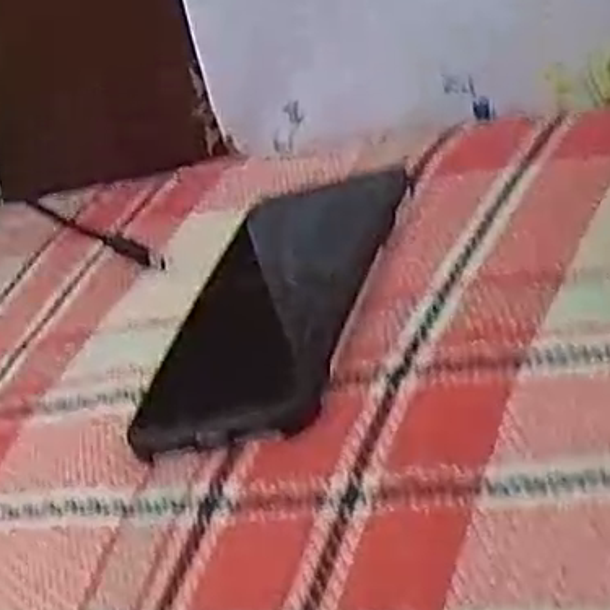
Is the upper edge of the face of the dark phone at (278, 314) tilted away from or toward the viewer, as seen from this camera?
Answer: away from the viewer
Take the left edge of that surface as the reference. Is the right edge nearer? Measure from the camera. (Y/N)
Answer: Y
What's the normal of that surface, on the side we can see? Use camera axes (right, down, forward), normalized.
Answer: [-0.35, -0.82, -0.46]
